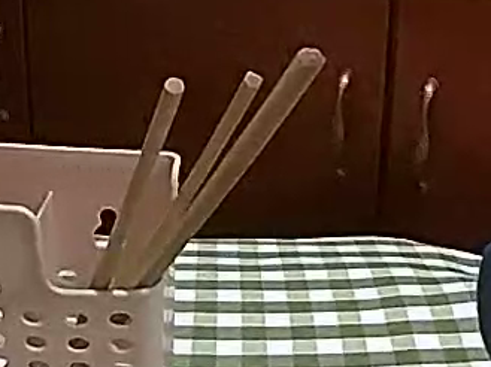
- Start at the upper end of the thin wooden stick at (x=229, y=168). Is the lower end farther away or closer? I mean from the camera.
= farther away
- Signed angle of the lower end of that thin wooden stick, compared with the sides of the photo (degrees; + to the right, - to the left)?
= -38
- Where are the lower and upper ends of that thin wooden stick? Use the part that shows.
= (x=137, y=283) and (x=320, y=51)
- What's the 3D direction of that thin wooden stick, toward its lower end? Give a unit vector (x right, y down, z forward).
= [-0.50, 0.61, 0.62]
